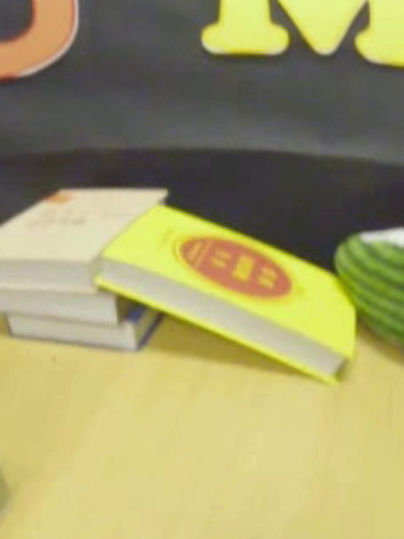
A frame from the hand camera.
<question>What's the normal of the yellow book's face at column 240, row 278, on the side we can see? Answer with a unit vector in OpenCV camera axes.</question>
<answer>(0.31, -0.82, -0.48)</answer>
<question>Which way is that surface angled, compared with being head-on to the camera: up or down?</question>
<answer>up</answer>
